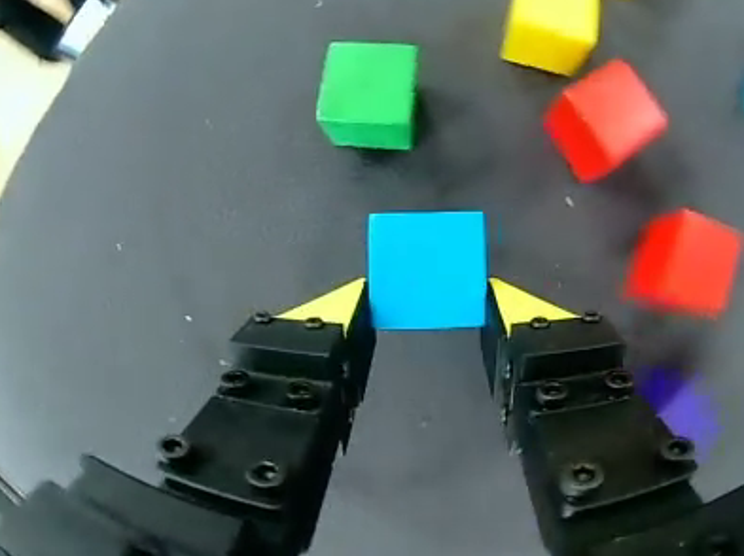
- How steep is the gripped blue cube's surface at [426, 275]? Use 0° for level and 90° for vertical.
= 5 degrees
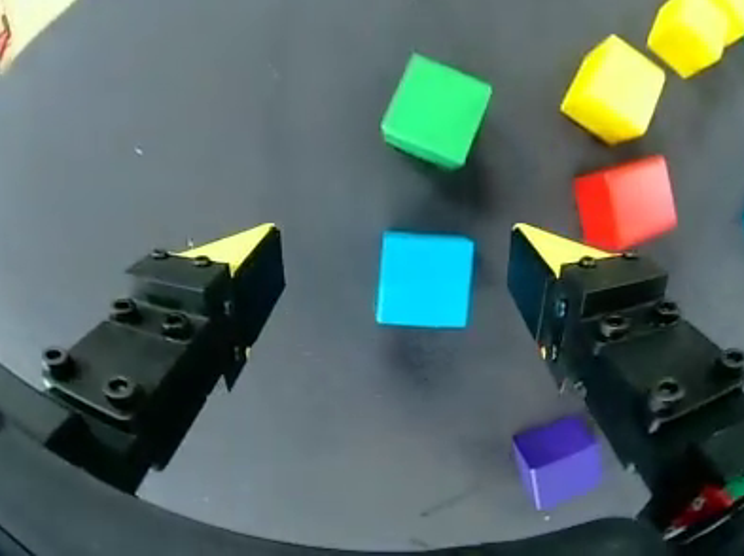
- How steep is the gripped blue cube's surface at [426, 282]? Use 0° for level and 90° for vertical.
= 2 degrees
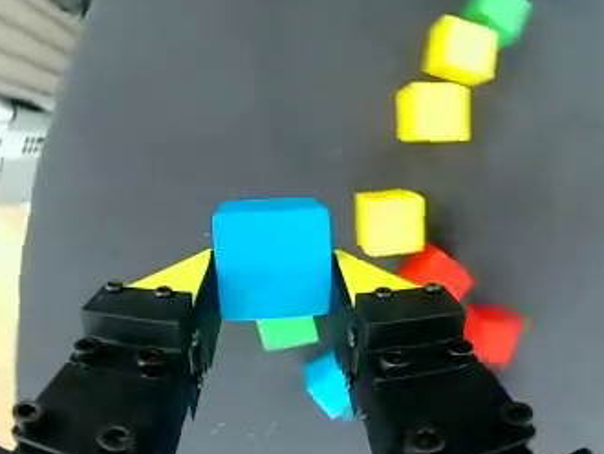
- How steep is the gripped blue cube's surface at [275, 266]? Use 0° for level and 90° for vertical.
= 7 degrees
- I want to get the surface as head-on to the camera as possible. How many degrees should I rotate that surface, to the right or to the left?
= Turn it 5 degrees to the left
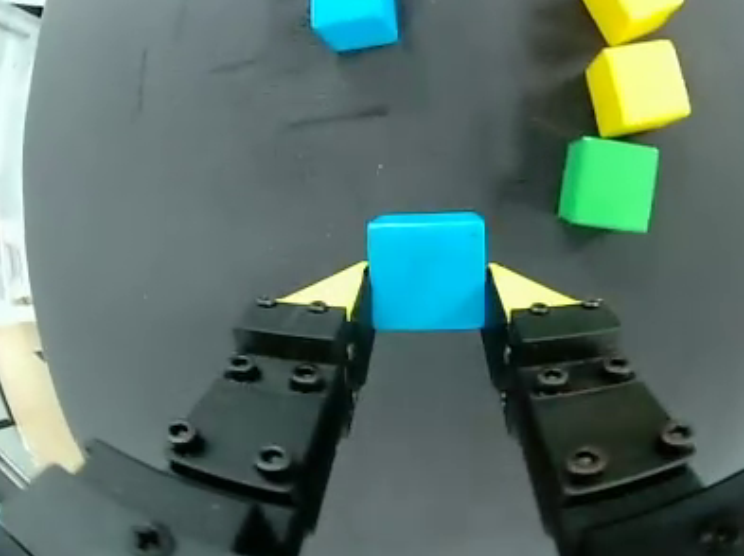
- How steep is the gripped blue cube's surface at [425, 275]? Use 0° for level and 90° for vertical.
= 4 degrees
